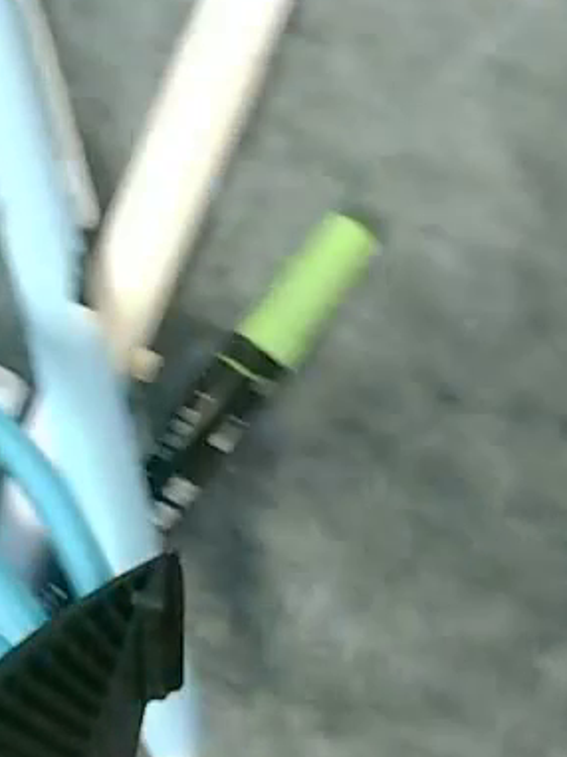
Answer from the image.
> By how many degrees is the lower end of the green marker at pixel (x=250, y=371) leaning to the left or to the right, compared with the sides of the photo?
37° to the left
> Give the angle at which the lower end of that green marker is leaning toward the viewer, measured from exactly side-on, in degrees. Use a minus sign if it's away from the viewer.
-2
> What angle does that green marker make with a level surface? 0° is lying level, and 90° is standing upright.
2°
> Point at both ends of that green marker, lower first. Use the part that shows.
(x=141, y=513) and (x=361, y=224)
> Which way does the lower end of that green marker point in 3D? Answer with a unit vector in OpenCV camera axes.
x=-0.61, y=0.79, z=0.01
